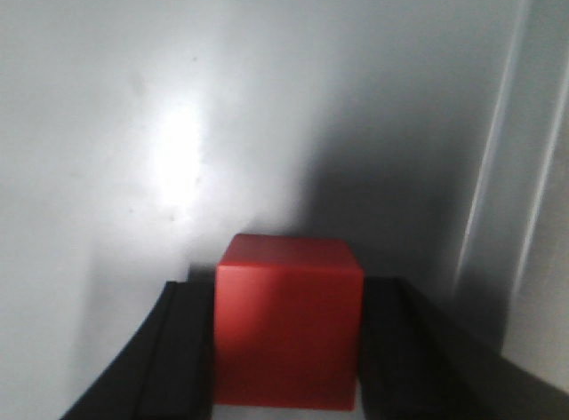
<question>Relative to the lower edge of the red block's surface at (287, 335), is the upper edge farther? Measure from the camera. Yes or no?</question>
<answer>no</answer>
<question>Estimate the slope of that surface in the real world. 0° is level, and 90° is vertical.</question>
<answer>4 deg</answer>
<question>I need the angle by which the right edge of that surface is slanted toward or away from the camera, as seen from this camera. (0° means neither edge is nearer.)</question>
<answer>3 deg away from the camera</answer>
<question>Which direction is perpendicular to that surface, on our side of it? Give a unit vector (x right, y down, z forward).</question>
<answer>x=0.04, y=0.13, z=-0.99</answer>
